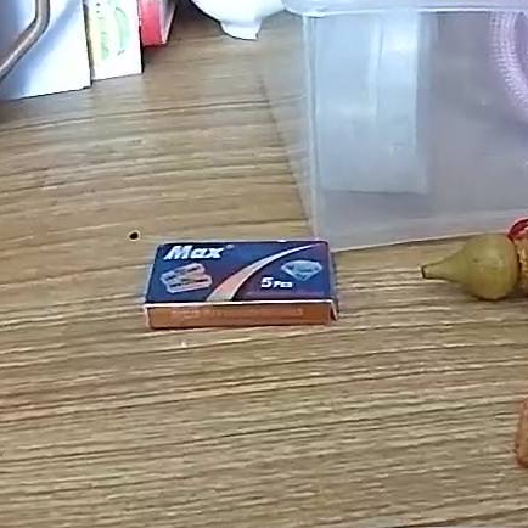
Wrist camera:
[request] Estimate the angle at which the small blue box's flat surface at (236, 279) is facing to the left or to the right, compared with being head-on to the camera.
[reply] Left by 6 degrees
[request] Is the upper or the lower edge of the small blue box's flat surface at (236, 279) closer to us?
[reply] Lower
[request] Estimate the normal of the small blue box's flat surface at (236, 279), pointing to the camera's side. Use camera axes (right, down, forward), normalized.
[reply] (-0.04, -0.80, -0.59)
